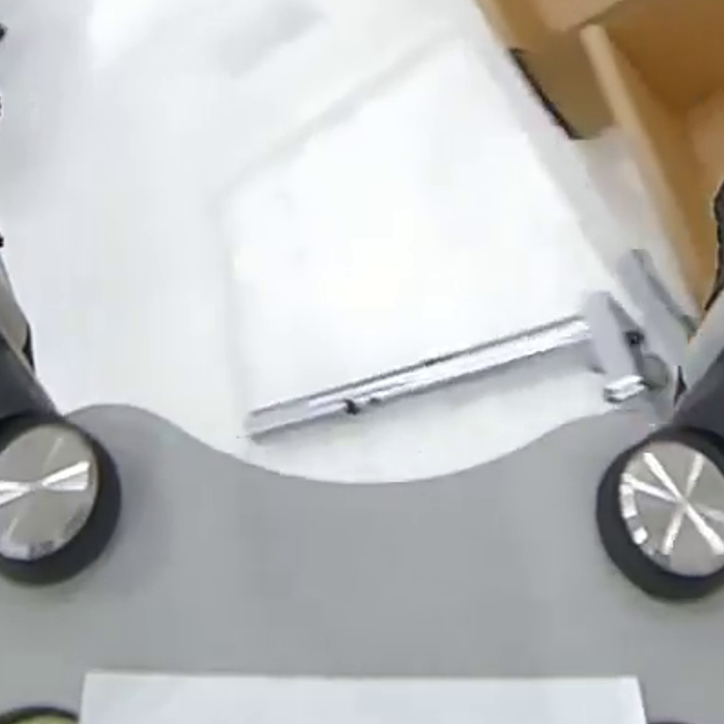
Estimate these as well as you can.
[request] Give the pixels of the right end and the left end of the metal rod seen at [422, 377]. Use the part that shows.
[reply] [589, 327] and [247, 428]
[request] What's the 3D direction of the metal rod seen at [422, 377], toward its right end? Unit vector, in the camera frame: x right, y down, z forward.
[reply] x=0.82, y=-0.22, z=-0.52
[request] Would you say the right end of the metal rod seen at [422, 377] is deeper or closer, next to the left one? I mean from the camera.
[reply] Closer
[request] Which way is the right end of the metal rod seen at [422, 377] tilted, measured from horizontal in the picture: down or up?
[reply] Up
